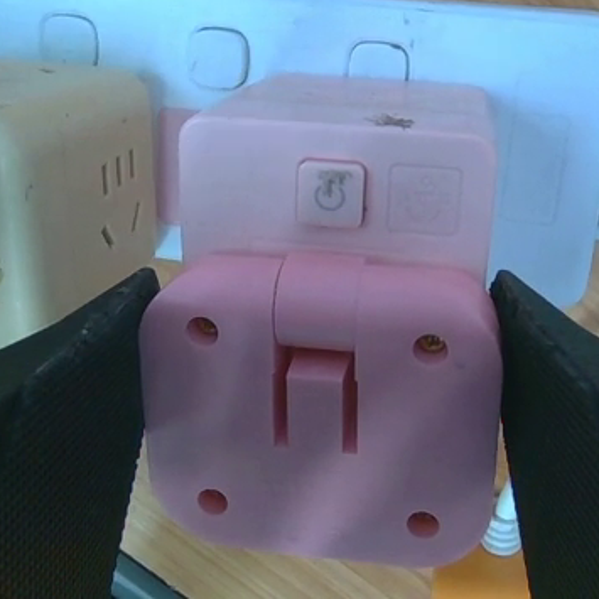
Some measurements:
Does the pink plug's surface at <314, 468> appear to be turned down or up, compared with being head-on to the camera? down
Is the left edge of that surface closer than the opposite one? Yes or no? no
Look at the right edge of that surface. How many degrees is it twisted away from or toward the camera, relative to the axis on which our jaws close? toward by 7°
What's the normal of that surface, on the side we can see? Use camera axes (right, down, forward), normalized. (-0.20, 0.38, -0.90)
